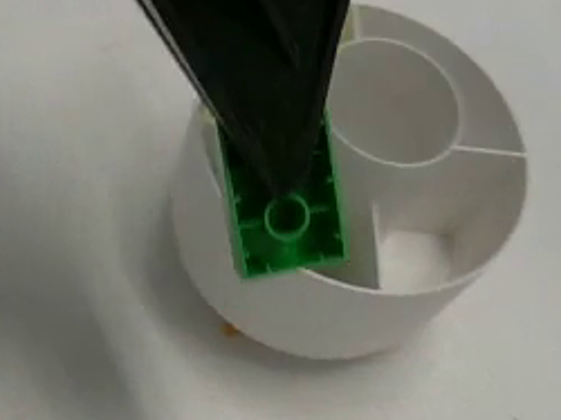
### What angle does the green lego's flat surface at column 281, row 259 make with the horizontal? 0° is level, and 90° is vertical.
39 degrees

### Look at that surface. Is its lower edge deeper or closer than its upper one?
deeper

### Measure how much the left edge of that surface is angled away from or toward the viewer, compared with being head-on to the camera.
8 degrees toward

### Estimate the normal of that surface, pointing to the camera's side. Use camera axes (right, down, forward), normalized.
x=0.14, y=0.10, z=-0.99

